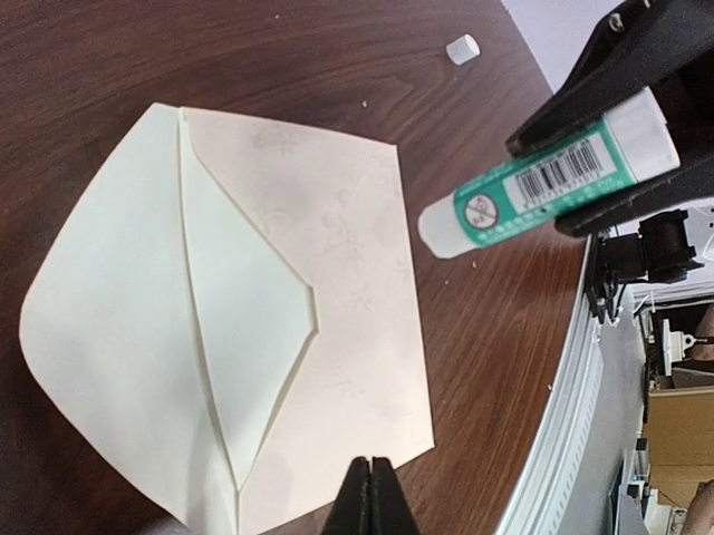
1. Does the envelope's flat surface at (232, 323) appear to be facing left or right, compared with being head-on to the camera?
right
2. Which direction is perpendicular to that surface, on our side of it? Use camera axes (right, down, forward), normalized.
x=0.65, y=-0.17, z=-0.74
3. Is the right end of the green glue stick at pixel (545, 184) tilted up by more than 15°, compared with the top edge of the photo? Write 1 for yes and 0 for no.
1
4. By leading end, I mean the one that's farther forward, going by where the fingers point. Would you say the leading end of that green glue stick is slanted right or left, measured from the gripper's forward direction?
left
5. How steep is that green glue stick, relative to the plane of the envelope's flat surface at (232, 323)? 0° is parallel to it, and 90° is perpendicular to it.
83°
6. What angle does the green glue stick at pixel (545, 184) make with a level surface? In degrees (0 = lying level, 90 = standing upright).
84°
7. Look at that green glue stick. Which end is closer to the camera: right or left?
right
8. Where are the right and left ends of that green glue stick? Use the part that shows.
(670, 129) and (422, 239)
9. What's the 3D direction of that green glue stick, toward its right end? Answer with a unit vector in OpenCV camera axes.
x=0.60, y=-0.28, z=-0.74
